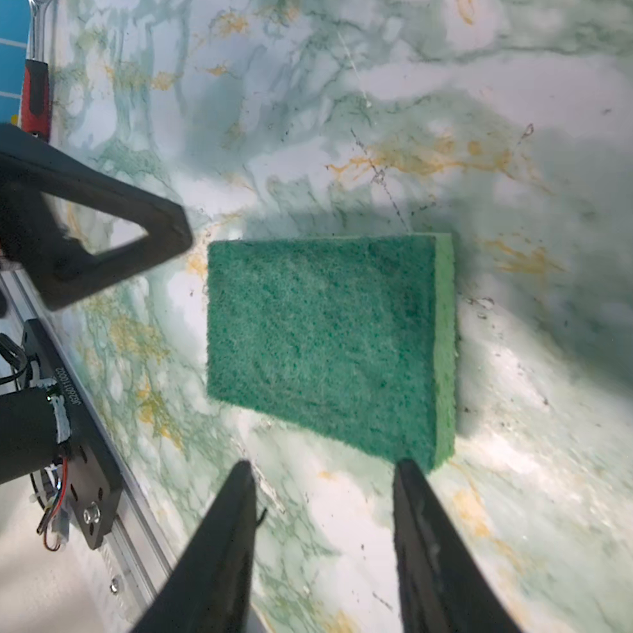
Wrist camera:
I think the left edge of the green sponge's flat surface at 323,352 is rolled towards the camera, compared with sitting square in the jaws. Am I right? no
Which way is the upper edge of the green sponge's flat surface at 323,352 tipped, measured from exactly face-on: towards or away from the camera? towards
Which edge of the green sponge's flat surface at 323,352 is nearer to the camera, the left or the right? right
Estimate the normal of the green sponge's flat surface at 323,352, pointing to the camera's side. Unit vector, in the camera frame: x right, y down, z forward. [-0.64, 0.12, -0.76]
